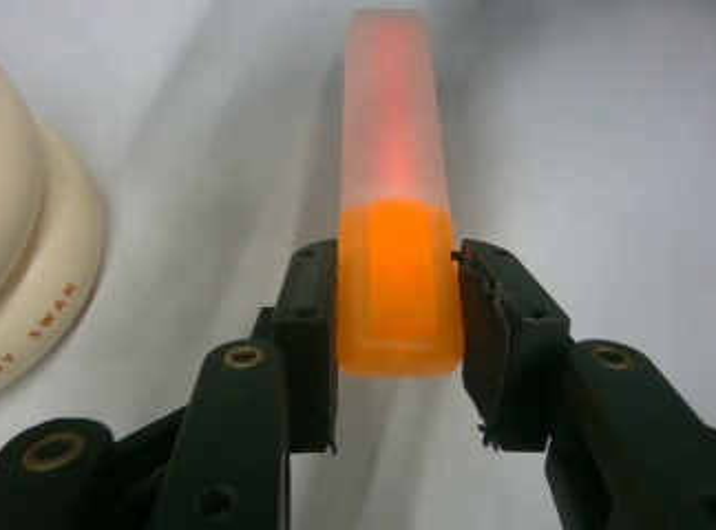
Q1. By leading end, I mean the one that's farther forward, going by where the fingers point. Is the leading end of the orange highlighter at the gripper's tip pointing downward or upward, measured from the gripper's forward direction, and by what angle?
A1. 43 degrees up

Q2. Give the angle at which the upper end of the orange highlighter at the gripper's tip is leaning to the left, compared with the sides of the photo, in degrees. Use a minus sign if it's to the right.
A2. 3

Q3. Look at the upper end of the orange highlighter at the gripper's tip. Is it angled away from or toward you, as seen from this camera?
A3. away

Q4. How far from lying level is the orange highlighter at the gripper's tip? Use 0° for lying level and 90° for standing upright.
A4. 9 degrees

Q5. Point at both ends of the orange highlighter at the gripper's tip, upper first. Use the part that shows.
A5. (384,9) and (402,375)

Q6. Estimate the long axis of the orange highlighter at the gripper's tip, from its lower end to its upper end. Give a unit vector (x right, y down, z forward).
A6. x=0.00, y=-0.87, z=0.50

